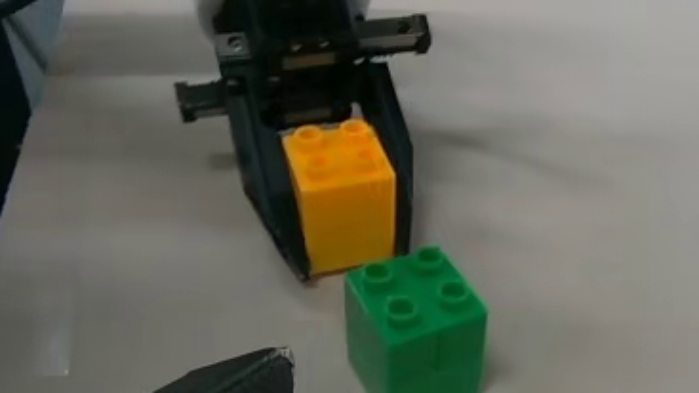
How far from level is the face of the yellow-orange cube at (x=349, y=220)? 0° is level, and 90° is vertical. 89°.
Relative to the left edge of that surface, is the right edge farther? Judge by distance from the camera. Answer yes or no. Yes.
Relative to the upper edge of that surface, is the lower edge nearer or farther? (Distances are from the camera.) Farther.
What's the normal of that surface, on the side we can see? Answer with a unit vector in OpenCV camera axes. [0.23, 0.57, -0.79]
